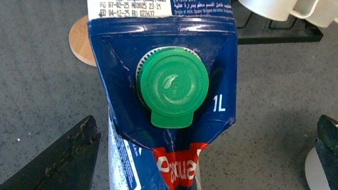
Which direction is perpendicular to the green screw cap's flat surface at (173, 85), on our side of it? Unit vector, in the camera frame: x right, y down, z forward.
x=0.17, y=0.09, z=-0.98
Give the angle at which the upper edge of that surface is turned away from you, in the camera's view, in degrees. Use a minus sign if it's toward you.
-3
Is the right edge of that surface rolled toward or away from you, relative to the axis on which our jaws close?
away from me
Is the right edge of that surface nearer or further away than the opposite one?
further away
